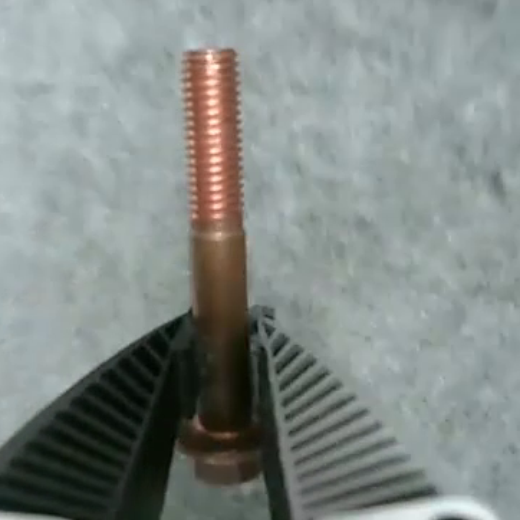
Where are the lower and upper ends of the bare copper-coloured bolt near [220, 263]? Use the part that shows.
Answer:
[230, 483] and [211, 49]
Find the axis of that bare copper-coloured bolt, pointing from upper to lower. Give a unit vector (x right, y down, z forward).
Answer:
(0.03, 0.98, 0.19)
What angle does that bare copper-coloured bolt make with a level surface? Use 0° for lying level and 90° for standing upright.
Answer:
1°
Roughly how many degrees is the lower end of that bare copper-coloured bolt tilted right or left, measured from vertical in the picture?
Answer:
2° right
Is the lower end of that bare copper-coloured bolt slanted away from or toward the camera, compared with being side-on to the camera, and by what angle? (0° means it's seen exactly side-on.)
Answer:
12° away
